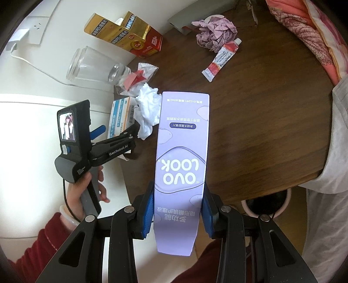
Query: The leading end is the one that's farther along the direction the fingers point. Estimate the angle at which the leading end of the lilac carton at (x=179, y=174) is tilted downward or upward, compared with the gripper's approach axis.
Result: 74 degrees upward.
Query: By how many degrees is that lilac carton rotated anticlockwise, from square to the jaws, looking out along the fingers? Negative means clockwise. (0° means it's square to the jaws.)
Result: -3
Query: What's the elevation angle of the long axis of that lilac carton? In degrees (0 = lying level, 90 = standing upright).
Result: 0 degrees.
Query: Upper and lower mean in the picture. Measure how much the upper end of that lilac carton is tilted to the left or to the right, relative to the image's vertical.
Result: 3 degrees to the right.
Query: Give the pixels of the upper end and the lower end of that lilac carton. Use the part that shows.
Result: (x=183, y=92) and (x=174, y=255)
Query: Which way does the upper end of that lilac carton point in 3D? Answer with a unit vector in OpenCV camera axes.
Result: (0.05, -1.00, 0.06)
